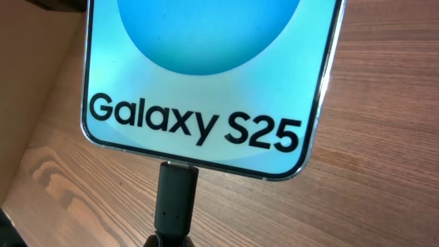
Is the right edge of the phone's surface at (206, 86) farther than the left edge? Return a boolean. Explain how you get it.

Normal (right, down, forward): [-0.11, 0.03, -0.99]
Result: False

